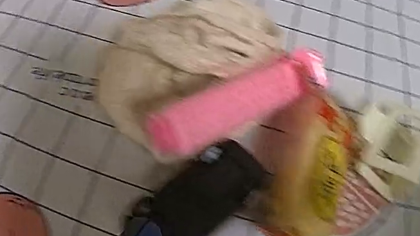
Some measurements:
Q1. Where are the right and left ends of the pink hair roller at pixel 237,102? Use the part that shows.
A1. 323,60 and 151,146

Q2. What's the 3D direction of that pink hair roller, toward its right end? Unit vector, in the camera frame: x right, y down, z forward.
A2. [0.74, -0.37, 0.55]

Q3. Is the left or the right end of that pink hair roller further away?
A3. The right end.

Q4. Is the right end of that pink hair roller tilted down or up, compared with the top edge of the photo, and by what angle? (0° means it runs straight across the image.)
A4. Up by 26°.

